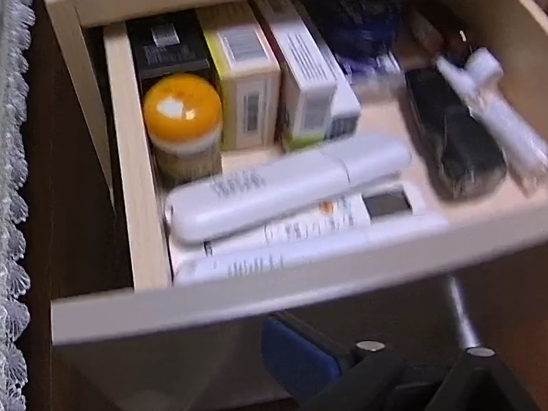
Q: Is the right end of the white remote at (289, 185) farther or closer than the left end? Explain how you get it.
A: Ends: right (407, 143); left (168, 226)
Axis, left to right (right, down, forward): x=0.88, y=-0.31, z=0.36
Result: Farther
